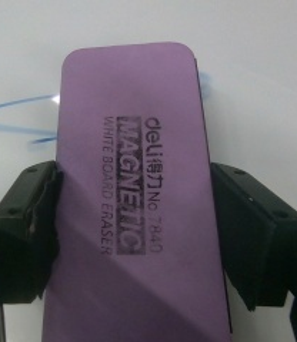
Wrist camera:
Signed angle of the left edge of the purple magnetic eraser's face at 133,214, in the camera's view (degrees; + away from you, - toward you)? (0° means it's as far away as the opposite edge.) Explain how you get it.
Normal (right, down, forward): [0.06, -0.29, -0.96]
Result: -1
